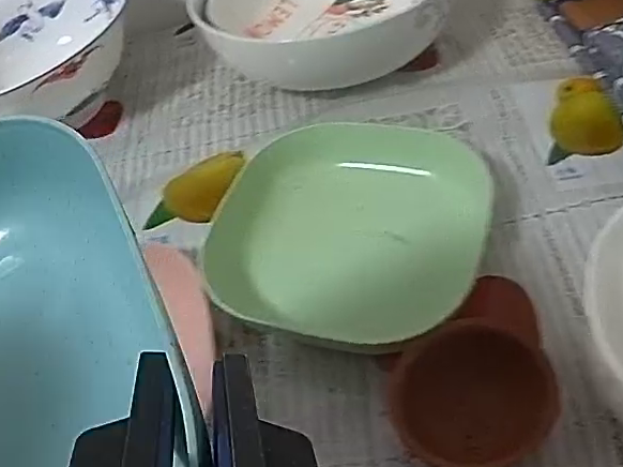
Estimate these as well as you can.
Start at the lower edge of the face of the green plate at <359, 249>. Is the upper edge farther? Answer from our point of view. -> yes
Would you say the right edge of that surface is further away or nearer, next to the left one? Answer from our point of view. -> nearer
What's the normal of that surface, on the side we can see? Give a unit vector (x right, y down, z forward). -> [-0.20, -0.64, -0.75]
